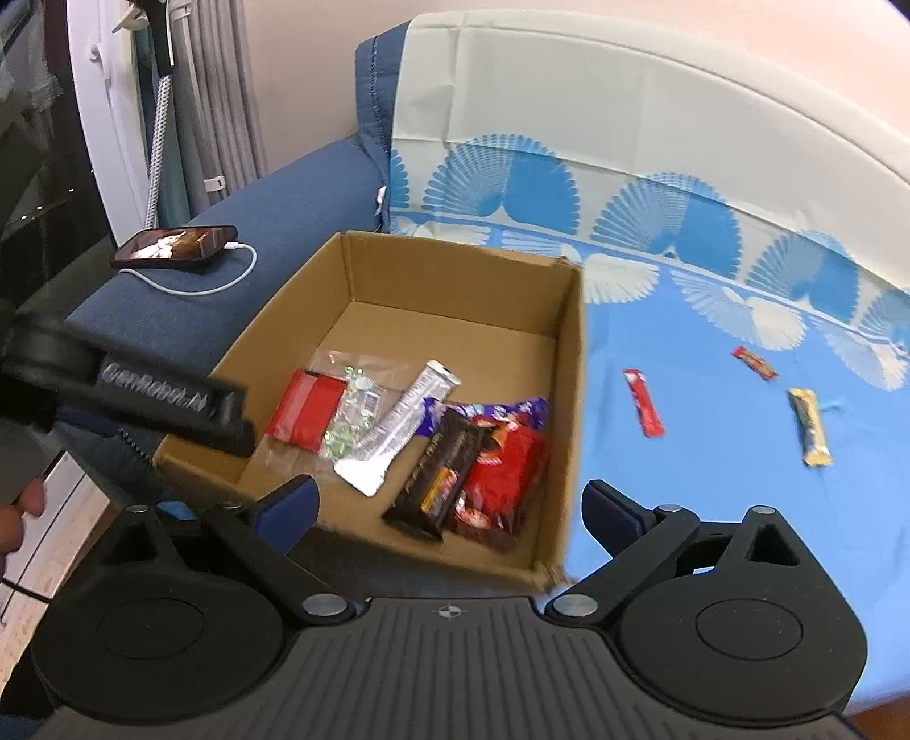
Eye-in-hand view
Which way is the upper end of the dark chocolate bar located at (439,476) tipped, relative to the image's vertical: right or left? Right
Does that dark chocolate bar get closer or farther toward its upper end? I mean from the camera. Farther
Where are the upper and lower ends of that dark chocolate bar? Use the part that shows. (471,418) and (407,535)
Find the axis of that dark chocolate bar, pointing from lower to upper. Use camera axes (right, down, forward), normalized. (0.43, -0.72, 0.55)
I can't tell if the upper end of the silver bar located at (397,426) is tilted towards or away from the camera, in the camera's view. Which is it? Away
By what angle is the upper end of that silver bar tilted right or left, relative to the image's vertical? Right by 37 degrees
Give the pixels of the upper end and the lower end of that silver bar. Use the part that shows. (443,365) and (351,486)
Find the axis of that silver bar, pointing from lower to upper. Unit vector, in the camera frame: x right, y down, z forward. (0.45, -0.62, 0.64)
